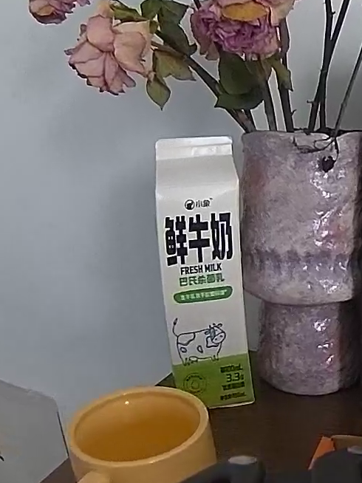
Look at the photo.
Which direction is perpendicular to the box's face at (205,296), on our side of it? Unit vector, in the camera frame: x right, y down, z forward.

[0.06, 0.17, -0.98]

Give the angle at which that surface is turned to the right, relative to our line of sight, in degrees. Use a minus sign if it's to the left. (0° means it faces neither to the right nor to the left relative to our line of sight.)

6

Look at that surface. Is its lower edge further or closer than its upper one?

further

